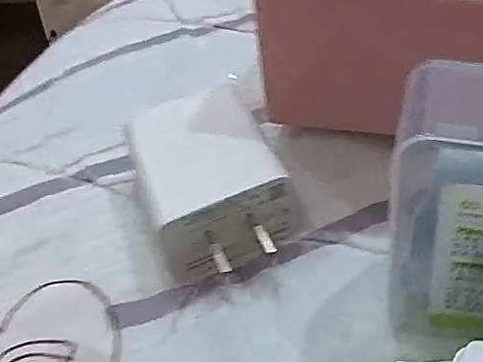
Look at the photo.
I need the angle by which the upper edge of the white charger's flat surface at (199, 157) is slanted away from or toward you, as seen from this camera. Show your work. Normal (right, down, forward): x=-0.18, y=-0.72, z=-0.67
Result: Away by 50 deg
